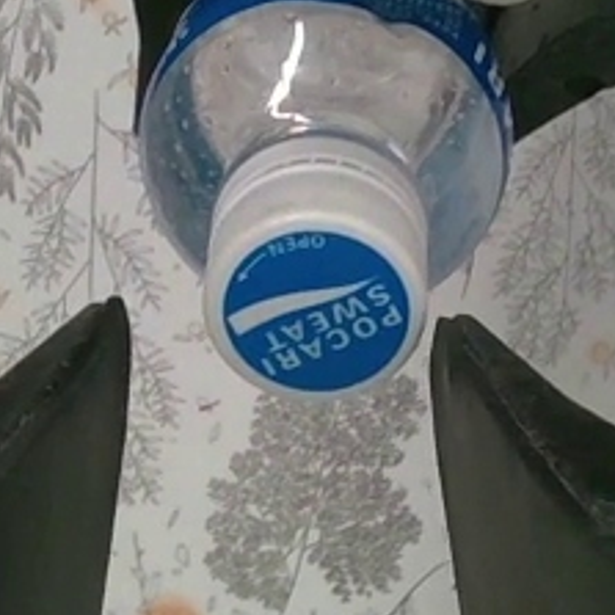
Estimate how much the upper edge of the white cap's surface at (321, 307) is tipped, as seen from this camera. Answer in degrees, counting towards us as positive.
31

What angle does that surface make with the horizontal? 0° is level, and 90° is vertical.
35 deg.

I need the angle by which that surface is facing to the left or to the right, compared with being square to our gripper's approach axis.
0 deg.

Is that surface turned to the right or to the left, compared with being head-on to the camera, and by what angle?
Right by 1 deg.

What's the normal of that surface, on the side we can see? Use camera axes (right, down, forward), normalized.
x=0.01, y=0.52, z=-0.86

